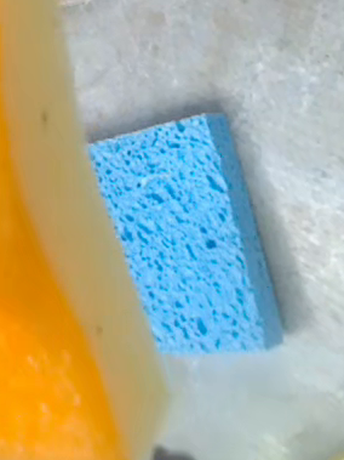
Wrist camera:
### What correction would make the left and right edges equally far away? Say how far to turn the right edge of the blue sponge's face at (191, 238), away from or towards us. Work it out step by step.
Normal (right, down, forward): [-0.52, 0.16, -0.84]
Result: Turn it 31 degrees away from us.

